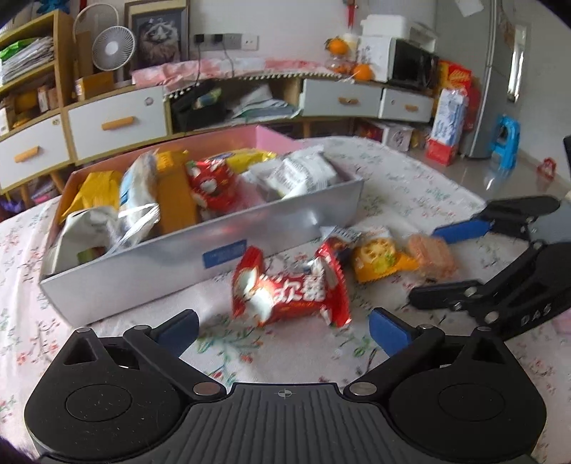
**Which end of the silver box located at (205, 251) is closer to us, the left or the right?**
left

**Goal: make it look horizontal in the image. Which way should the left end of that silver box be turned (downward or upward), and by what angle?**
turn it 21° up

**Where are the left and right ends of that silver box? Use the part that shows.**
(49, 314) and (367, 194)

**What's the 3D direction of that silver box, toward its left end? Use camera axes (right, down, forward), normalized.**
x=-0.85, y=0.32, z=-0.42

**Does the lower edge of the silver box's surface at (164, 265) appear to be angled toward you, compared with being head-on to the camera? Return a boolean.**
false

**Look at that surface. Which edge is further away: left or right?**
right

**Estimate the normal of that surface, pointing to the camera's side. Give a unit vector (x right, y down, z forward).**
x=0.52, y=0.53, z=-0.67

